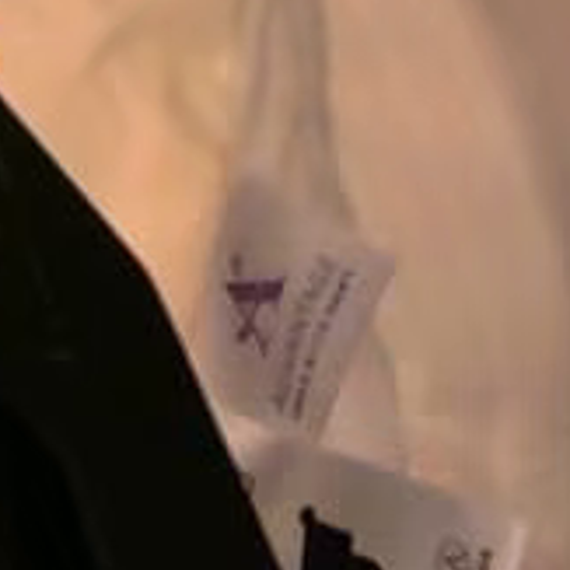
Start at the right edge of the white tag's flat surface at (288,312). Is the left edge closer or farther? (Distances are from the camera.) Closer
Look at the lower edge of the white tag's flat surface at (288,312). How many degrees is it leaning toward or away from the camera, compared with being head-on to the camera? Away by 2°
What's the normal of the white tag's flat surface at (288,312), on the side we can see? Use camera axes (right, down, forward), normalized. (0.81, 0.00, -0.59)
